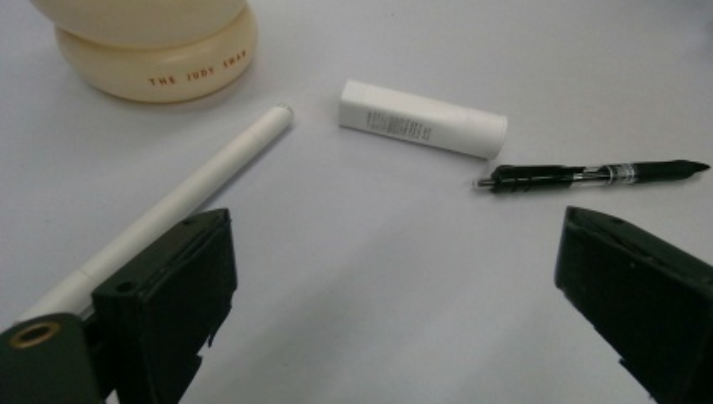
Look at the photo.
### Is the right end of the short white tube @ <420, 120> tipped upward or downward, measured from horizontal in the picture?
Down.

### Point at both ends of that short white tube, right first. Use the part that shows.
<504, 140> and <340, 101>

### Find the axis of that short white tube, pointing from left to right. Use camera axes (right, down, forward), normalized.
(0.96, 0.25, -0.08)

